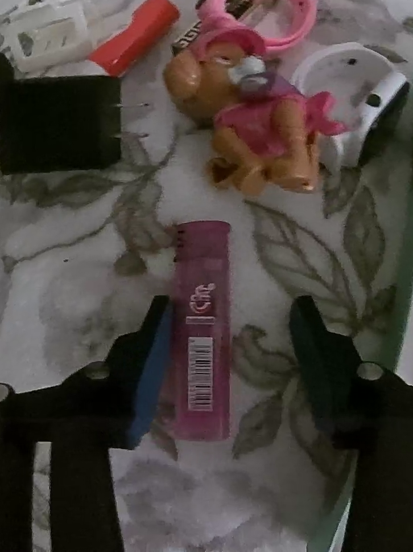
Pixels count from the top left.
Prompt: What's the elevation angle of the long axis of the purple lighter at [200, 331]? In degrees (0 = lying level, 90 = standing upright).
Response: 4 deg

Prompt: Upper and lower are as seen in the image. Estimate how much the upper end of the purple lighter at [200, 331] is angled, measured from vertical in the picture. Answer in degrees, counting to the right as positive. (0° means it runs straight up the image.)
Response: -2

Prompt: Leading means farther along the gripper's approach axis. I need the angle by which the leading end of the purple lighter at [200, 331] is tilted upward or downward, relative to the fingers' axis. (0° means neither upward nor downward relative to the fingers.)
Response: up by 53 deg

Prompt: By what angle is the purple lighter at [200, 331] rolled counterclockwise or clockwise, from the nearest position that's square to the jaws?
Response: CCW by 3 deg

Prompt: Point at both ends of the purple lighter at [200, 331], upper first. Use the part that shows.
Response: [199, 221] and [205, 440]

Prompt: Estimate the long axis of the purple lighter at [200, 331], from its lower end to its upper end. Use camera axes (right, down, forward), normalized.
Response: x=-0.02, y=-0.98, z=0.21

